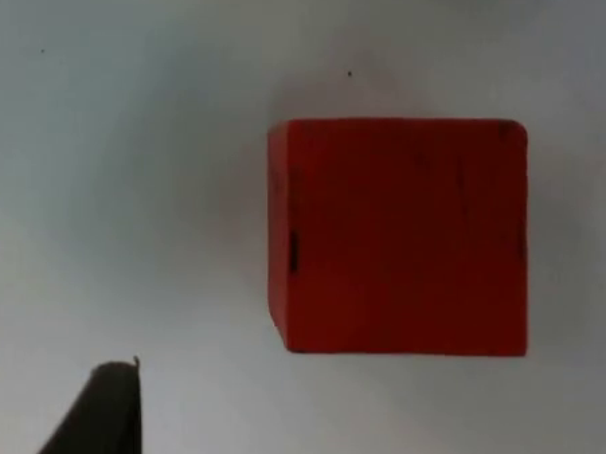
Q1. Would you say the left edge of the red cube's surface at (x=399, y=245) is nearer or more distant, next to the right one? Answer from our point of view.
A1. Nearer

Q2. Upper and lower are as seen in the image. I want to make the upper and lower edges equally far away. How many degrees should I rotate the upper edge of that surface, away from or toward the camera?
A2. Turn it 2° away from the camera

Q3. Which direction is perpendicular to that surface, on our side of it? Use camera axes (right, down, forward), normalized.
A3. x=0.13, y=0.01, z=-0.99

